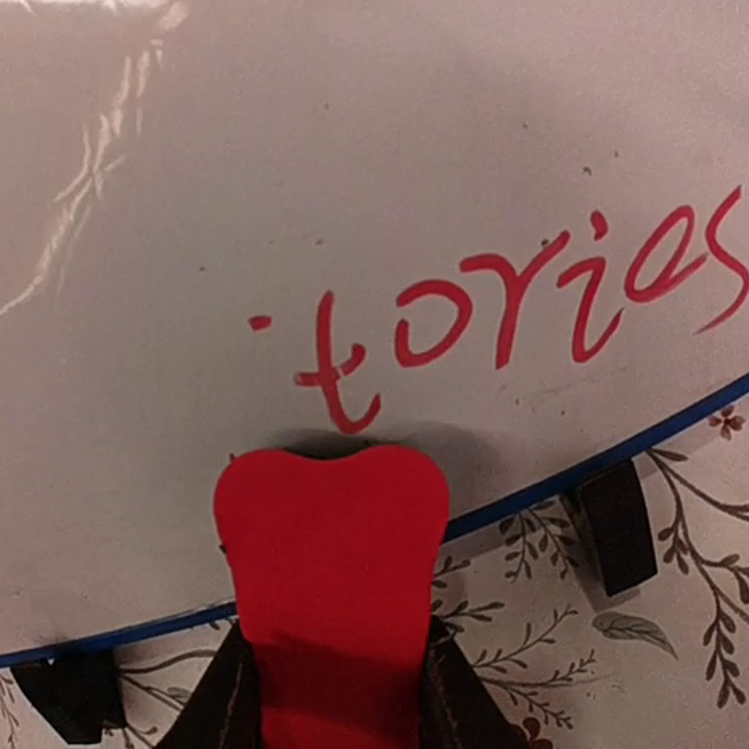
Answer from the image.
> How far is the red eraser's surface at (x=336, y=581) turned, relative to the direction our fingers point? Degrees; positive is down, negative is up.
-37
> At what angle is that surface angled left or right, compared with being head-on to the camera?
4 degrees left.
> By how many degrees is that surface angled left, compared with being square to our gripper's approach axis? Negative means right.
5
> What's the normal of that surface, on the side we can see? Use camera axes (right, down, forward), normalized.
[0.00, -0.17, -0.99]
